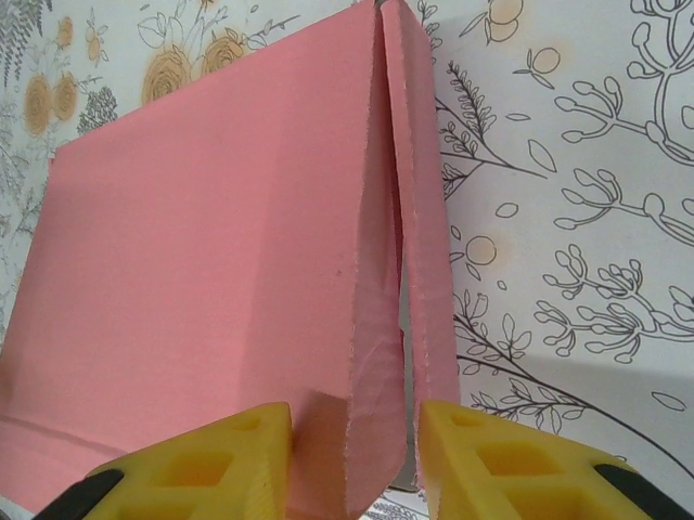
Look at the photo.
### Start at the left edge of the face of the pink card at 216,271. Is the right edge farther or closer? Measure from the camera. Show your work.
Normal (right, down, forward): [-0.57, -0.16, -0.81]
Result: closer

